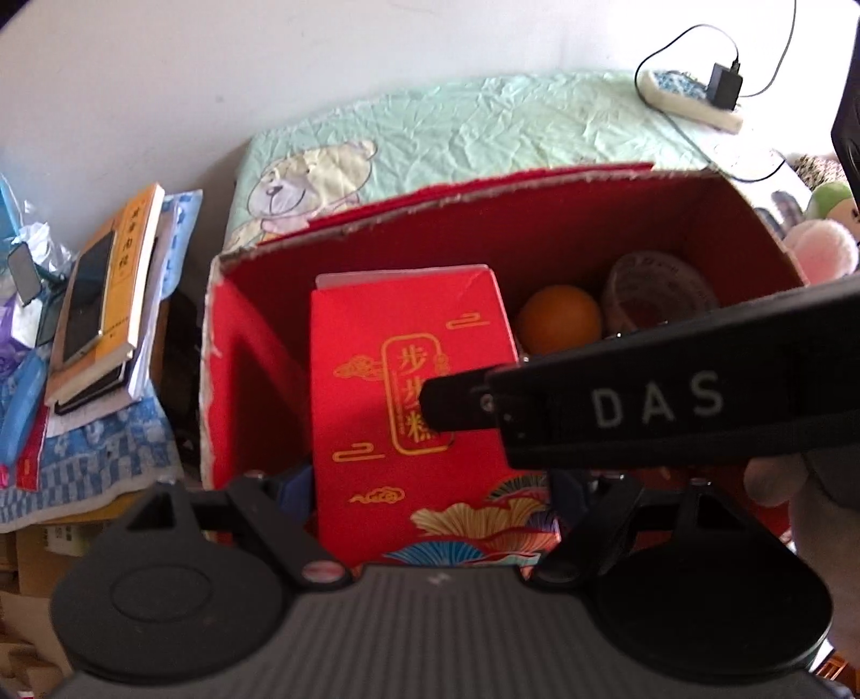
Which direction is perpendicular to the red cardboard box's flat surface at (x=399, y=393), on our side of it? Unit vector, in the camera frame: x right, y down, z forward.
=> [0.03, -0.45, -0.89]
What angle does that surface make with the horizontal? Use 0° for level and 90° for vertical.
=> 8°
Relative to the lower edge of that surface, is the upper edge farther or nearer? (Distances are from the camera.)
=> farther
